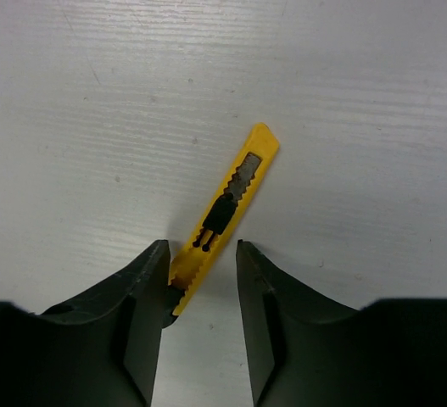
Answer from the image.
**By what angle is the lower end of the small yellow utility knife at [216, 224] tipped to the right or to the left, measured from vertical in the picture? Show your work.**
Ends: lower [159, 323]; upper [271, 128]
Result: 30° to the left.

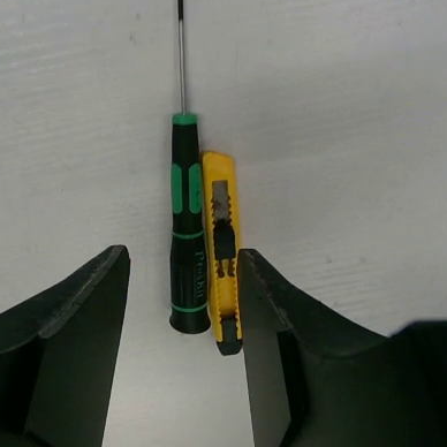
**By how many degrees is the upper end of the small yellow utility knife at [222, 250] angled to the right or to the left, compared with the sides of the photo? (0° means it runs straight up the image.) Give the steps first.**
Ends: upper [218, 150]; lower [226, 354]
Result: 2° to the left.

